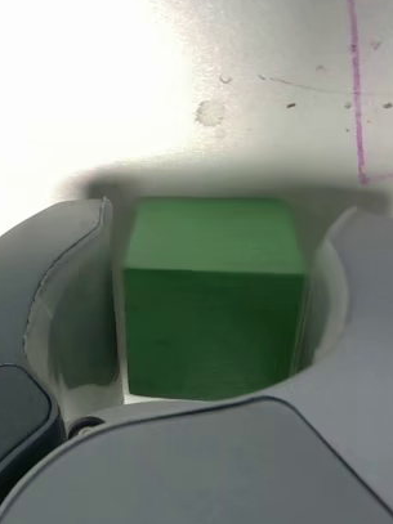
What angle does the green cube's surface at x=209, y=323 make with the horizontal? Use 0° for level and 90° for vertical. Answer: 7 deg
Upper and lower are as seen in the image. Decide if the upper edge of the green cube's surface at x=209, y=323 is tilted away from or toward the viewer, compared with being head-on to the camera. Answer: toward the viewer
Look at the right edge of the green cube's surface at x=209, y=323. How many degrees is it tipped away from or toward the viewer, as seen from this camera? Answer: away from the viewer by 1 deg
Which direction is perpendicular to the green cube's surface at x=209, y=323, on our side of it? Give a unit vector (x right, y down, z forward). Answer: [-0.01, 0.42, -0.91]
